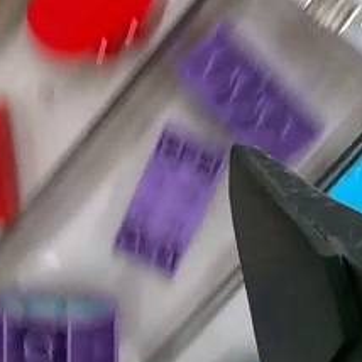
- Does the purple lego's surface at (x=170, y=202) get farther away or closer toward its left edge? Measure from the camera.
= farther away
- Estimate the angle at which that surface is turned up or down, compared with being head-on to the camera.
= 7° down
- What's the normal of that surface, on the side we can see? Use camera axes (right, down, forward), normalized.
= x=-0.17, y=0.10, z=-0.98
